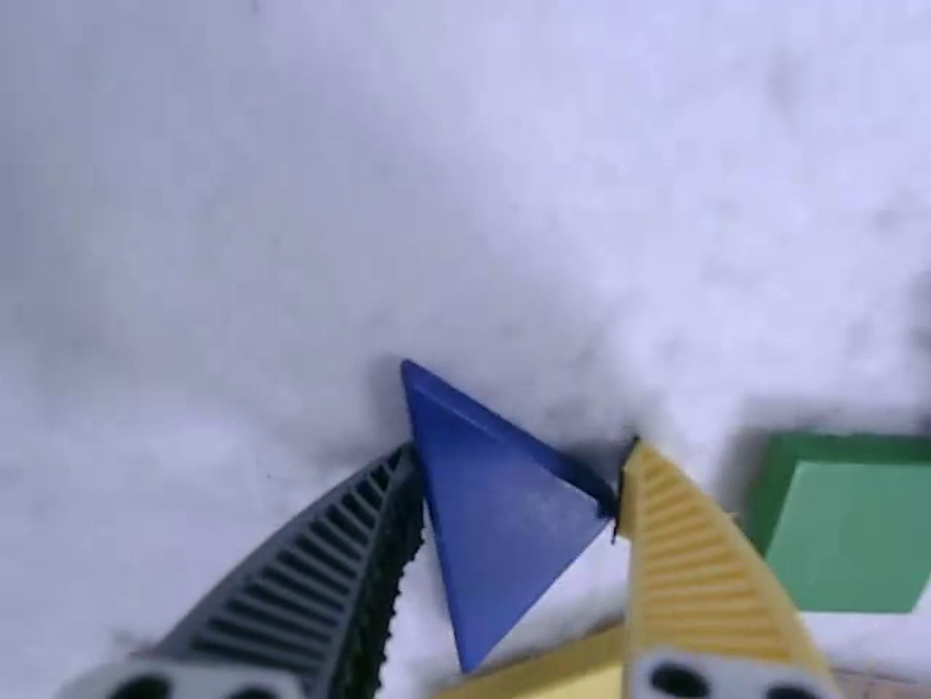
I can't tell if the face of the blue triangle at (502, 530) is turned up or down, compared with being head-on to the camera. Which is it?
down
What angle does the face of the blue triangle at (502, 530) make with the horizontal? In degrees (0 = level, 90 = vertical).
2 deg
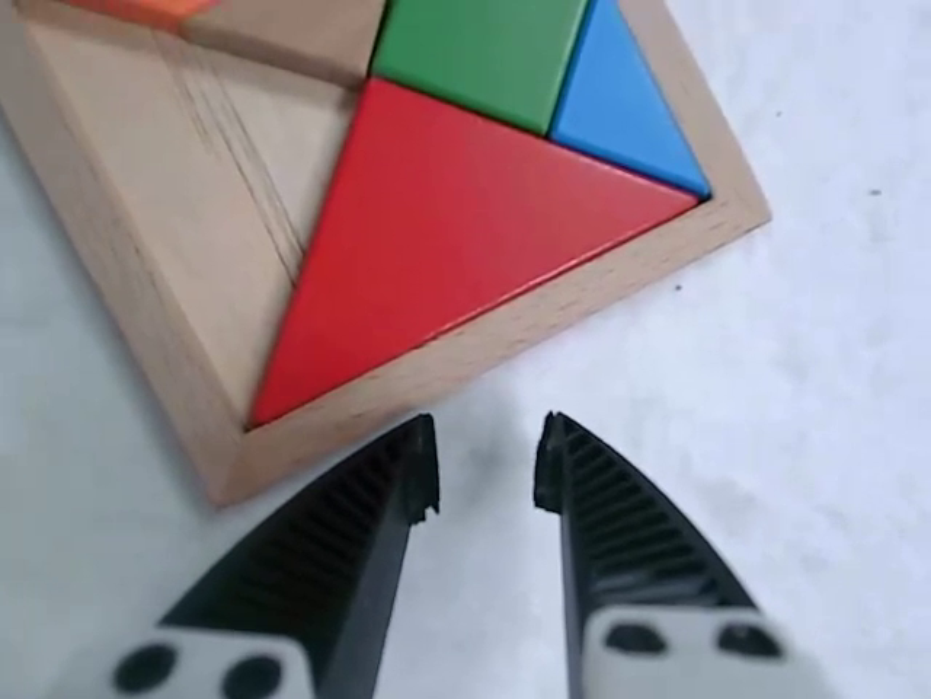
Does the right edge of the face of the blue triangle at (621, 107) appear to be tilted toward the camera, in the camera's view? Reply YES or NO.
NO
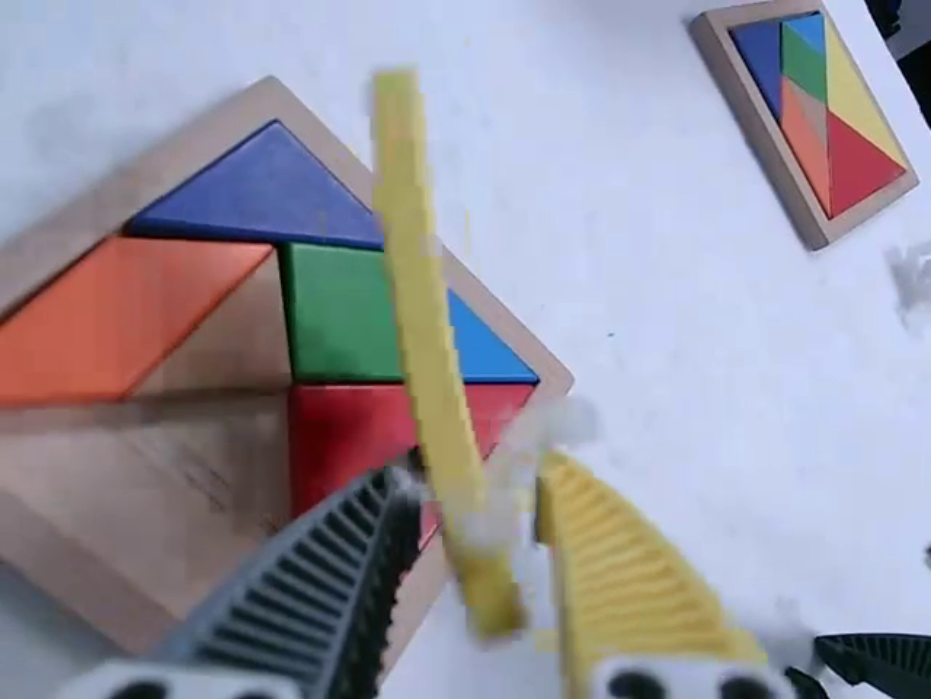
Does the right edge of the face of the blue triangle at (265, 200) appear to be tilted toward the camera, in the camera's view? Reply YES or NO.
NO
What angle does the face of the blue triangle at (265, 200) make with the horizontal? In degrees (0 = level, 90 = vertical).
2 deg
